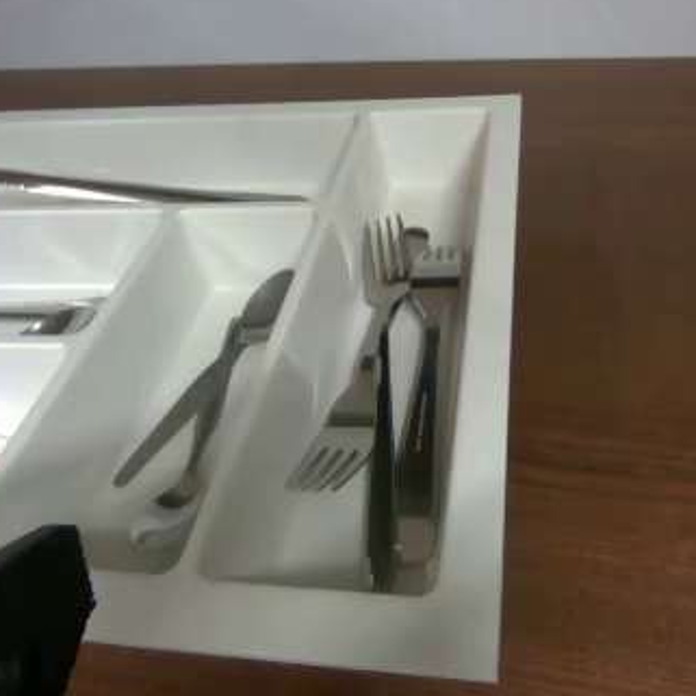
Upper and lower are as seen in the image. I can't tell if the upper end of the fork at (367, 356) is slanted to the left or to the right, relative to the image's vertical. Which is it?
Right.
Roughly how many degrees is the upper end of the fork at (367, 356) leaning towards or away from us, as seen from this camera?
Away by 47°.
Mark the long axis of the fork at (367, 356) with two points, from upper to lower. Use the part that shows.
(401, 218) and (333, 500)
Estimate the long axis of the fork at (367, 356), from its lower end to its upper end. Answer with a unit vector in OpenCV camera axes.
(0.18, -0.68, 0.71)
